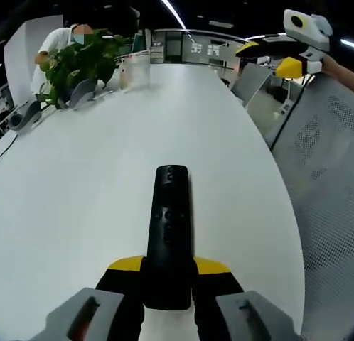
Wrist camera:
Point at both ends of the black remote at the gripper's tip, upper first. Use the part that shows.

column 171, row 165 and column 168, row 309

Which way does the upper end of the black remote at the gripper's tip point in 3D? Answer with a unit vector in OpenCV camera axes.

x=-0.01, y=-0.74, z=0.68

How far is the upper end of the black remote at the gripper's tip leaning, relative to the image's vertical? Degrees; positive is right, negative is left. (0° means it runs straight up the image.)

1

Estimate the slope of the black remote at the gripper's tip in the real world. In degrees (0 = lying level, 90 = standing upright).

1°

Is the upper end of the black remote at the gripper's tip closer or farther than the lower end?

Farther

